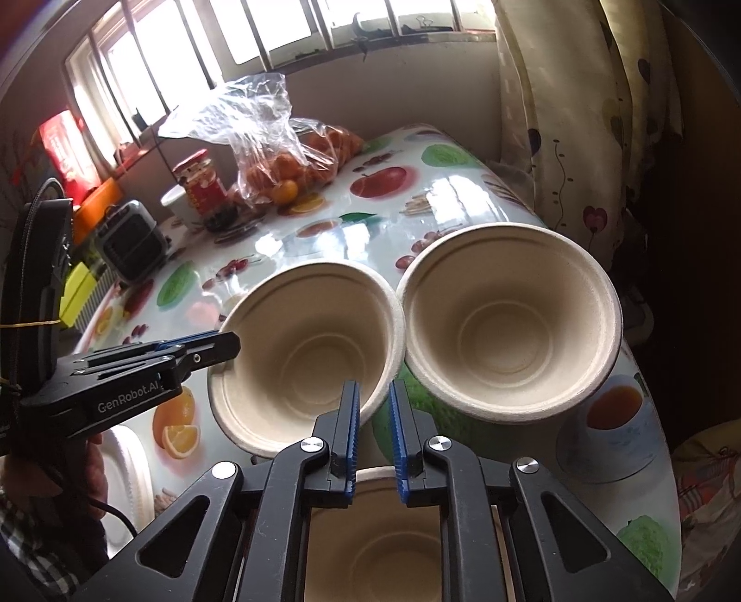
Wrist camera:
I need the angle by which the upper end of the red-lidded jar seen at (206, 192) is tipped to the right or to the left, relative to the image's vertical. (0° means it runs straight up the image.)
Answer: left by 29 deg
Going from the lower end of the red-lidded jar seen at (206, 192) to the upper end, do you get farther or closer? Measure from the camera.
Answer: closer
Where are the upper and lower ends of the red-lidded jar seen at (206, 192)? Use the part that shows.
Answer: (188, 157) and (226, 227)
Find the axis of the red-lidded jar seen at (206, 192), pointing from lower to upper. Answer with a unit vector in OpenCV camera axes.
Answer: x=-0.20, y=-0.64, z=-0.74
